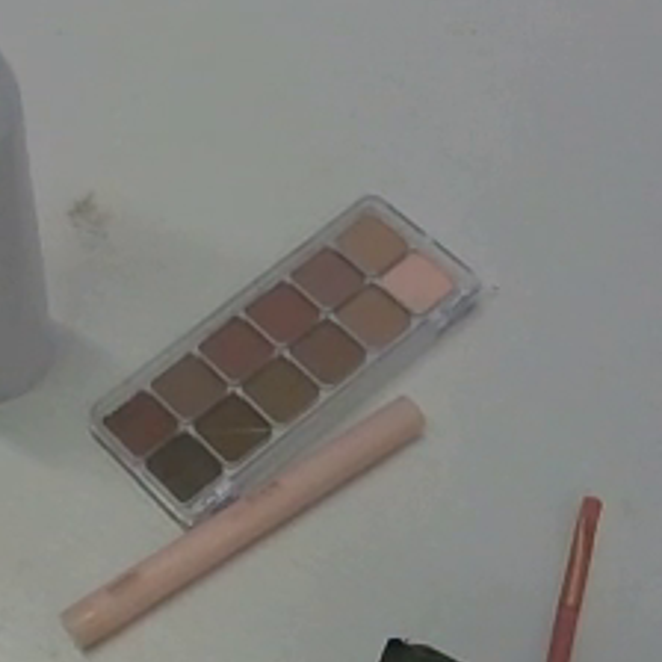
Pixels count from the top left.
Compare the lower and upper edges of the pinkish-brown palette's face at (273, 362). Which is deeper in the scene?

Upper

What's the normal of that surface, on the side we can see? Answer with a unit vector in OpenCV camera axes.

(0.14, -0.54, -0.83)

